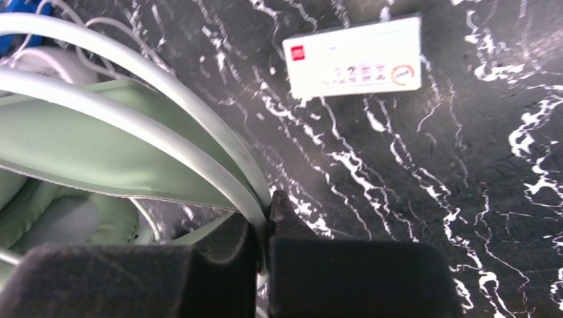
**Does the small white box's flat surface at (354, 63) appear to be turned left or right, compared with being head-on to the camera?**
left

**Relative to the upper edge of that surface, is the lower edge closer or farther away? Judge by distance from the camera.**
farther away

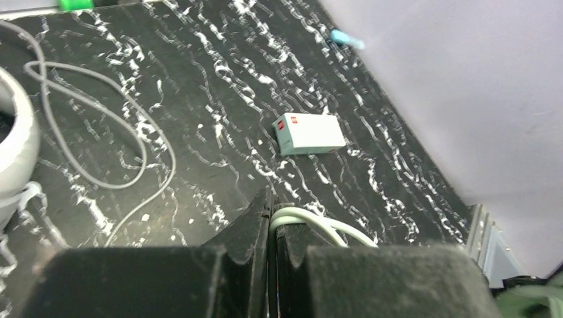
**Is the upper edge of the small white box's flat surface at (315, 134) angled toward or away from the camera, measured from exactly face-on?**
away

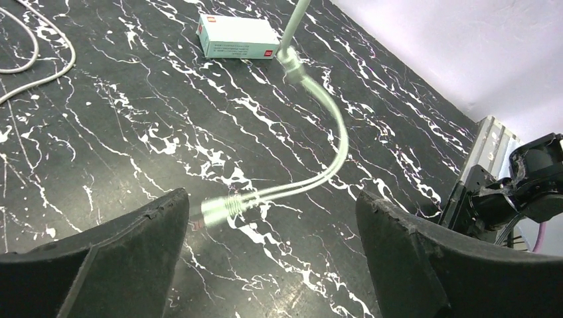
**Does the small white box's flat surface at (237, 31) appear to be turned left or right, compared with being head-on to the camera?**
right

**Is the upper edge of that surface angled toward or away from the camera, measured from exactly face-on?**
away

